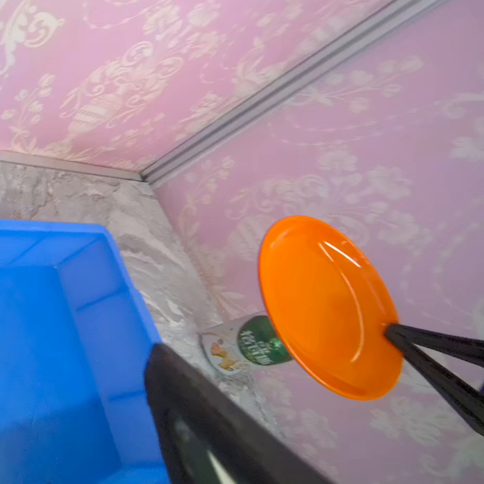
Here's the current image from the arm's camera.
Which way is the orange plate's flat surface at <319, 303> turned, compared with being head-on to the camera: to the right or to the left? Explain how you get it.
Normal (right, down, forward): (0.77, -0.22, -0.60)
Result: to the right
